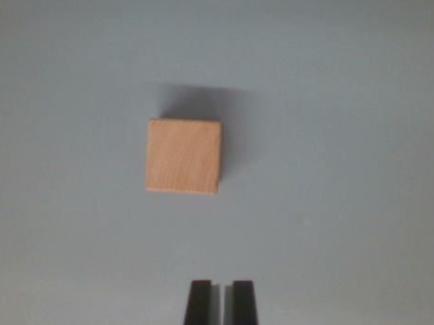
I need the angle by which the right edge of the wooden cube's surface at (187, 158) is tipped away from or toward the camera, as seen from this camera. Toward by 6°.
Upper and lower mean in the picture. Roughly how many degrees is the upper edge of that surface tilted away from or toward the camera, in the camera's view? Toward by 5°.
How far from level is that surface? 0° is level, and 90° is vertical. 1°.
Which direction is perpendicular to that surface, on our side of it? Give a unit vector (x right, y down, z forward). [-0.05, 0.10, -0.99]
